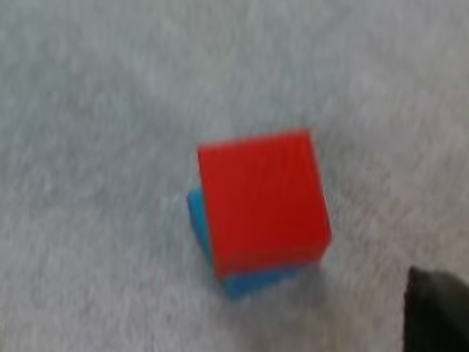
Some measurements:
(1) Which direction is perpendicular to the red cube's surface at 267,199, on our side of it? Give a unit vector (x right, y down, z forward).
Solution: [0.06, -0.24, -0.97]
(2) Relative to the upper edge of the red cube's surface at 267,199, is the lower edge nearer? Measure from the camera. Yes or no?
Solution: Yes
